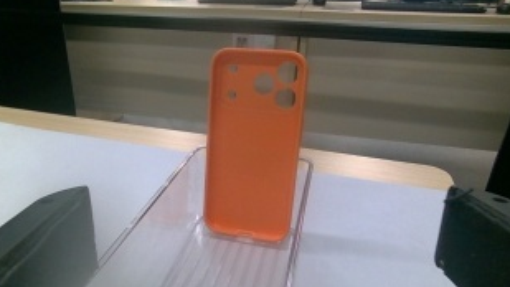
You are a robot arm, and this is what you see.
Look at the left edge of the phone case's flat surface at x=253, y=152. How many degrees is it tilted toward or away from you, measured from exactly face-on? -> away from me by 11 deg
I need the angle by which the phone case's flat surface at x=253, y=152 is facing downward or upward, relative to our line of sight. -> downward by 10 deg
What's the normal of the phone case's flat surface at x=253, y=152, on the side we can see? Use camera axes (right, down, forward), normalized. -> x=-0.18, y=0.15, z=-0.97
